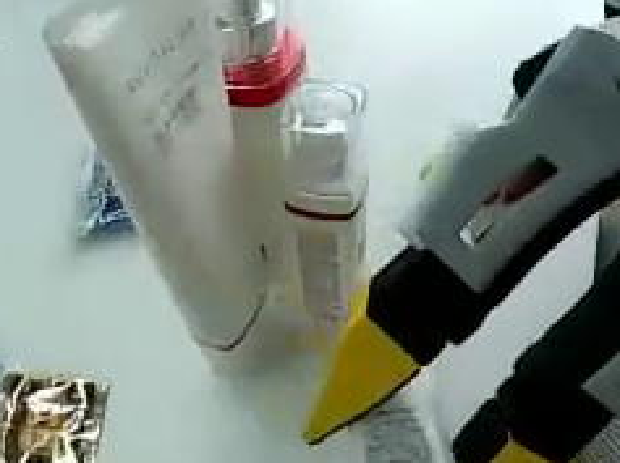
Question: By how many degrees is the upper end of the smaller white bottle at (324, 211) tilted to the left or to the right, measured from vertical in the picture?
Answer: 2° left.

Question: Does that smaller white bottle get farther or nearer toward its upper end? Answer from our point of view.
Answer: Nearer.

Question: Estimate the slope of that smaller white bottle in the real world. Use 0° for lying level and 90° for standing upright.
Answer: 85°.

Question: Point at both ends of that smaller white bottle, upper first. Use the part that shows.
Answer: (321, 81) and (330, 341)

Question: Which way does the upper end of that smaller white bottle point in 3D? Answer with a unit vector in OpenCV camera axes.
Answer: [-0.05, -0.70, -0.71]

